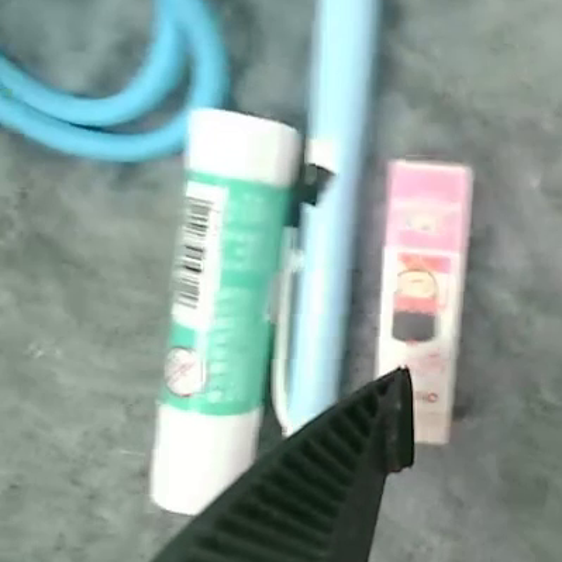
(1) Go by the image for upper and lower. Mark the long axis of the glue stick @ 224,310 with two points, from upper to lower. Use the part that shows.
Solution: 247,115 and 200,513
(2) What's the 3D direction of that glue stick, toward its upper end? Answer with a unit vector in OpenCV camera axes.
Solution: [0.12, -0.99, -0.09]
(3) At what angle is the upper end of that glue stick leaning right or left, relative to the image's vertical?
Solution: 7° right
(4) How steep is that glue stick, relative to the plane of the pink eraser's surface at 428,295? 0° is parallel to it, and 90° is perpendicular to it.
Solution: 5°
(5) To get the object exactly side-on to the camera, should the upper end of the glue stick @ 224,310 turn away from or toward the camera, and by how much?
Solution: turn it 9° away from the camera
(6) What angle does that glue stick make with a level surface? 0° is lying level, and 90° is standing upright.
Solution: 3°
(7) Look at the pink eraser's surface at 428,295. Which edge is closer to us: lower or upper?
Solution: upper
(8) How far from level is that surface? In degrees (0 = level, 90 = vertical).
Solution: 2°
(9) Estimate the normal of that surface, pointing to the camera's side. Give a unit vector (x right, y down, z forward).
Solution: [-0.24, 0.14, -0.96]
